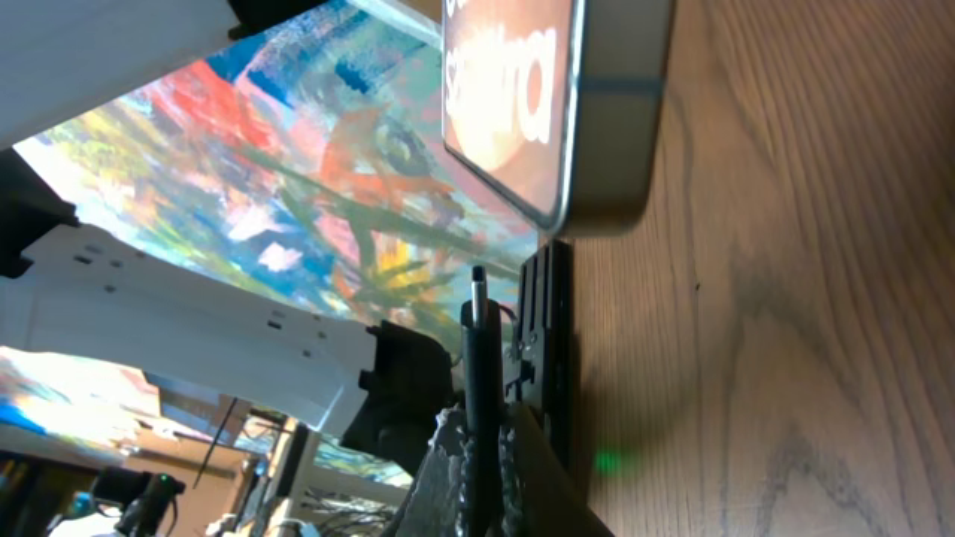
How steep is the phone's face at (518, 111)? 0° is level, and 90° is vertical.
25 deg

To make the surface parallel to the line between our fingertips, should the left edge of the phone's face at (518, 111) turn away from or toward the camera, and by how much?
turn it 79 deg toward the camera

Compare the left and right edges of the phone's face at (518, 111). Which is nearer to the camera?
right

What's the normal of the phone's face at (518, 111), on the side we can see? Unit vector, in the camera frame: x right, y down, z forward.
(-0.98, 0.03, -0.20)

